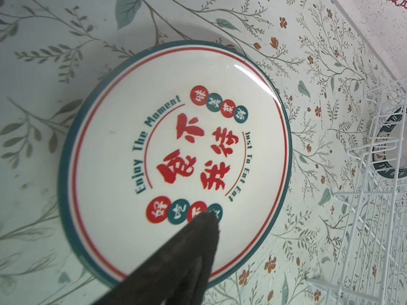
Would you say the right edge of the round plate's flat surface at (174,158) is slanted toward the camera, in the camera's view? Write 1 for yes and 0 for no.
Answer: 0
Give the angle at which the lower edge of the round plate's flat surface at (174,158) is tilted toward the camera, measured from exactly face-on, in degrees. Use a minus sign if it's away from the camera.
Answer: -1
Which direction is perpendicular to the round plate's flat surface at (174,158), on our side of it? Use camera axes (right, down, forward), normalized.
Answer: [0.46, 0.00, -0.89]
